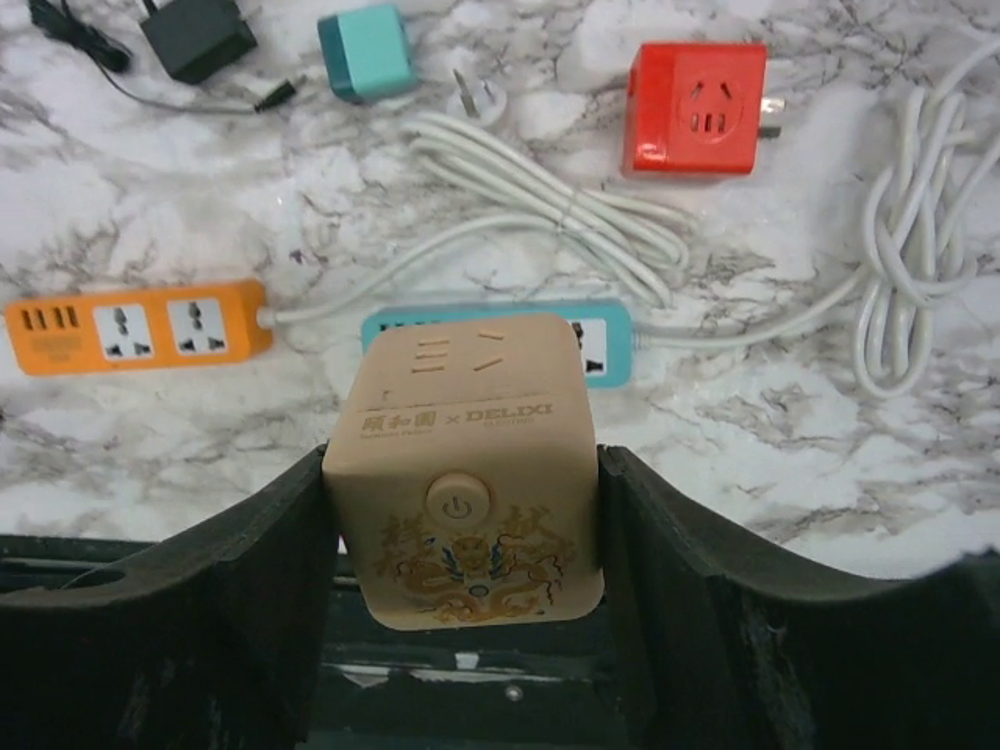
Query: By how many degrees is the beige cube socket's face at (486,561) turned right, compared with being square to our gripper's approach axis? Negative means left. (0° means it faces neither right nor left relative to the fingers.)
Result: 0
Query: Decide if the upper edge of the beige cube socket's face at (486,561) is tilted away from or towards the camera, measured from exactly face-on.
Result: towards the camera
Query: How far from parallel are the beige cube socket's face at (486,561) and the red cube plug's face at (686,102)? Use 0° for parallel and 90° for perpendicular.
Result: 15 deg
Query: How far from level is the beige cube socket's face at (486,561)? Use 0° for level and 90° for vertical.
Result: 14 deg
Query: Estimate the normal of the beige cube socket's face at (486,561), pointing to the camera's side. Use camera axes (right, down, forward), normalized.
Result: x=-0.01, y=0.46, z=-0.89
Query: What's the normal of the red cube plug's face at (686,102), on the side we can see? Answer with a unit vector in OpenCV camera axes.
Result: x=-0.12, y=0.24, z=-0.96
